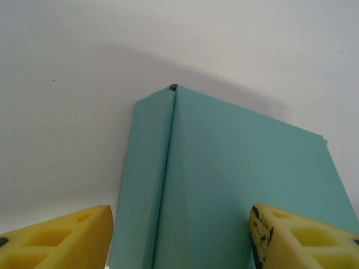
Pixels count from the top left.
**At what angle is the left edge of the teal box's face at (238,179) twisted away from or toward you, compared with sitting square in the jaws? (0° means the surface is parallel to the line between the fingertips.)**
Toward me by 32 deg.

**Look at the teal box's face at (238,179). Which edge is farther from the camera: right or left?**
The right edge.

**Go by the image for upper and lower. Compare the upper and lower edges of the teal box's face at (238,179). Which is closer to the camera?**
The lower edge.

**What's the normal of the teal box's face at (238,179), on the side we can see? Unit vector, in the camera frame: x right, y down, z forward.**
[0.52, -0.41, -0.75]

